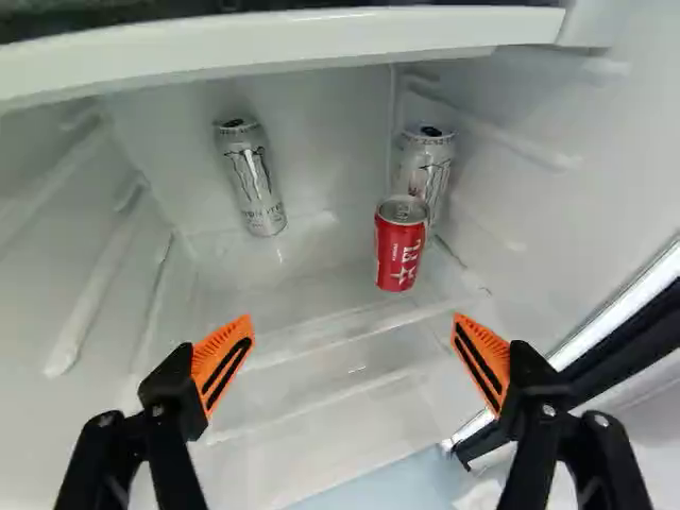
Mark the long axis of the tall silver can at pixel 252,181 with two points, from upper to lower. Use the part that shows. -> 233,118 and 269,235
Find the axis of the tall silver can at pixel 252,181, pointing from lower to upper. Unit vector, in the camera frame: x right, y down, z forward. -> x=-0.04, y=-0.72, z=-0.69
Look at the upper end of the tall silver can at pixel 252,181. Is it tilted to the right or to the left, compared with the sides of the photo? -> Left.
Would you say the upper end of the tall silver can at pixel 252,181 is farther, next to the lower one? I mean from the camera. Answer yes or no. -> No.
